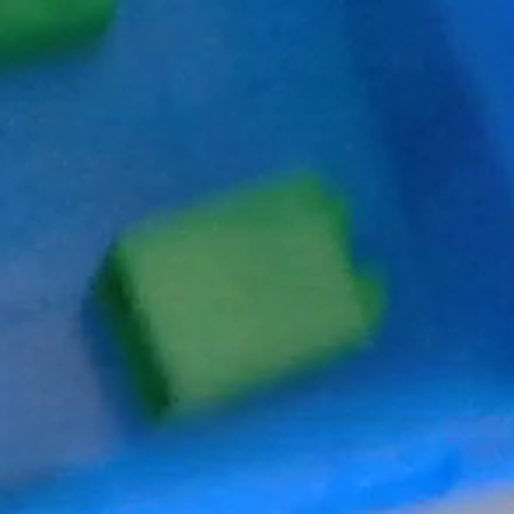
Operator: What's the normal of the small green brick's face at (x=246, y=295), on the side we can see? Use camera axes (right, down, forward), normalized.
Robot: (0.22, -0.27, -0.94)
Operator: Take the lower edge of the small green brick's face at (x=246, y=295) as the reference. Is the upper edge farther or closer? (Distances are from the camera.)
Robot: Farther.
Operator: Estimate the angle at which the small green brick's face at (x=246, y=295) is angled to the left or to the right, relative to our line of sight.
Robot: 13° to the right.
